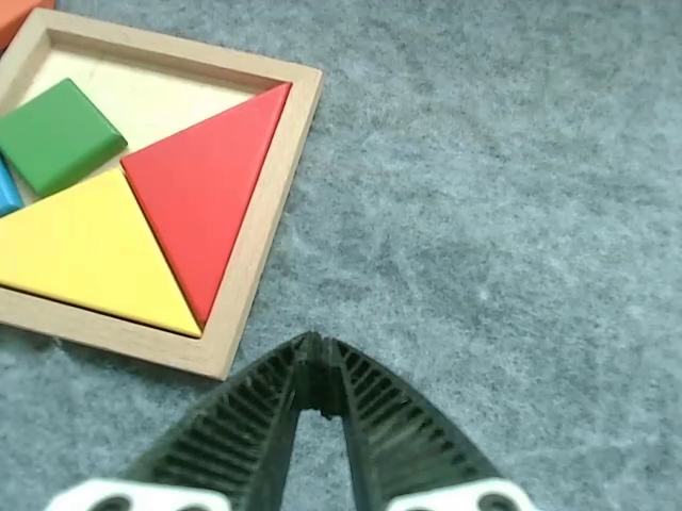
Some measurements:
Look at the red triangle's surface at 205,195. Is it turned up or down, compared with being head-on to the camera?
up
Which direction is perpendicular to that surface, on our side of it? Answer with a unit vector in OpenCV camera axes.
x=0.03, y=-0.35, z=-0.94
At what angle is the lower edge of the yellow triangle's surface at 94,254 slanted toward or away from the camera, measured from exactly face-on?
22° toward the camera
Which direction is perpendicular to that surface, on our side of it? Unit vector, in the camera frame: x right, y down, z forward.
x=0.01, y=-0.33, z=-0.94
